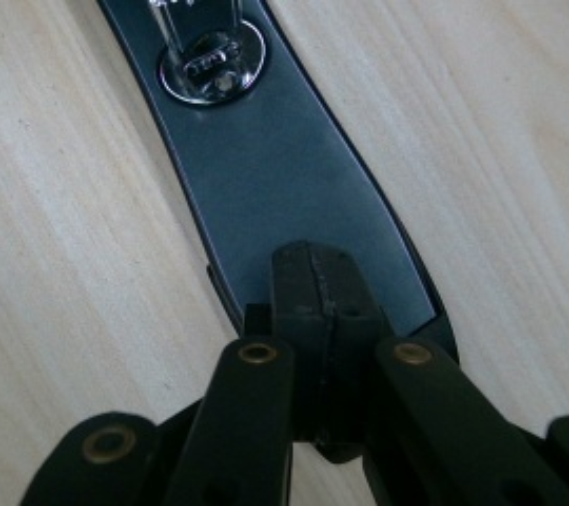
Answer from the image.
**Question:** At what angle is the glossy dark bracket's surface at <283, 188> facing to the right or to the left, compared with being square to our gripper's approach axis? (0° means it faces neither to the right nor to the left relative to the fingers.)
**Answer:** 2° left

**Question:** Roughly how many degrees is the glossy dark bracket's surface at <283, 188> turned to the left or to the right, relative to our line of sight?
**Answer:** 1° right

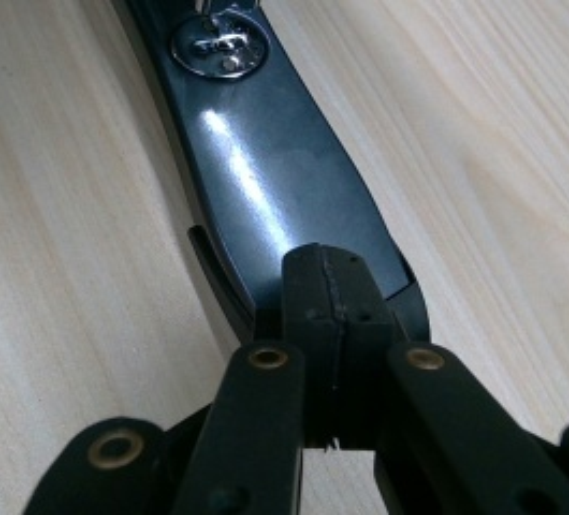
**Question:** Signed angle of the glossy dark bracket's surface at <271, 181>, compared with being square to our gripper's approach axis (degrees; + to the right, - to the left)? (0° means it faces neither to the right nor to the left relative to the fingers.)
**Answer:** 17

